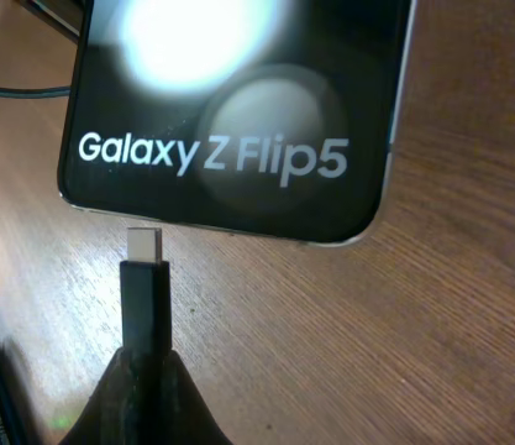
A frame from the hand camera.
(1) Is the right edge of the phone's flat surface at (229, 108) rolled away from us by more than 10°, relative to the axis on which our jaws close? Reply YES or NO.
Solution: NO
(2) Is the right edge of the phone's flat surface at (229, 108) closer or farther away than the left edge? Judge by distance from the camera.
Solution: closer
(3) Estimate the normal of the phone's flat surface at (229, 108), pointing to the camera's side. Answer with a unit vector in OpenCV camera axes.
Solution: (-0.27, -0.06, -0.96)
